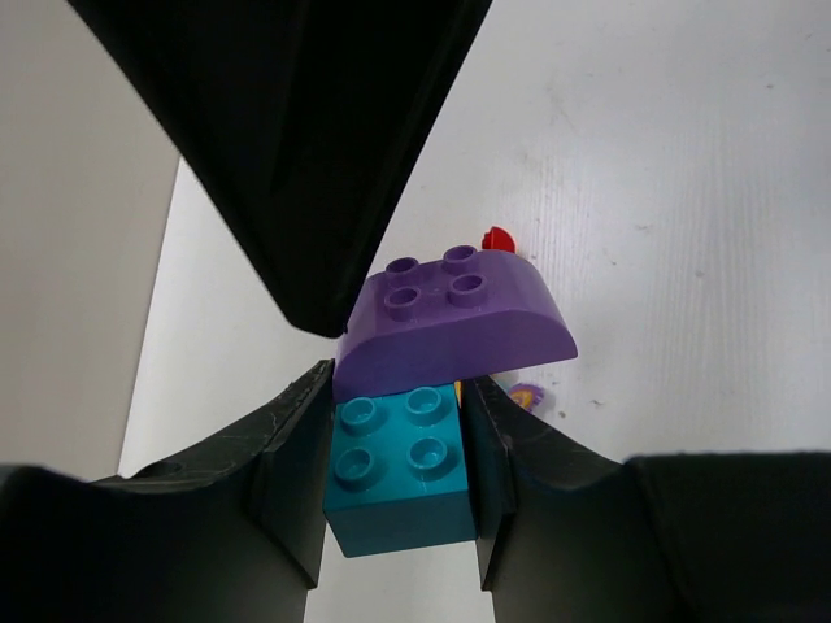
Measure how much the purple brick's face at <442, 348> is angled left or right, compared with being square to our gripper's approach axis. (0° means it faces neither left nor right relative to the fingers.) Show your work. Normal (right, down, forward): (0.00, 0.48, -0.88)
Fingers: (0.00, -0.77, 0.64)
Result: 0°
